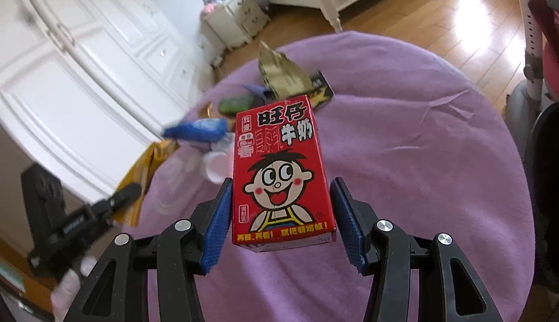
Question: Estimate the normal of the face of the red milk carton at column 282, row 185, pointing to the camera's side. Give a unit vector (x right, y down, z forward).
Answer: [-0.26, -0.51, -0.82]

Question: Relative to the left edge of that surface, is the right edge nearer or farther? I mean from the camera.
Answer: Nearer

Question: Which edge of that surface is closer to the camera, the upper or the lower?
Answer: Lower

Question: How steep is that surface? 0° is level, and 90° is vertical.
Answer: 20 degrees

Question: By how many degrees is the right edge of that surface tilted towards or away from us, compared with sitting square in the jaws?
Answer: Towards by 15 degrees

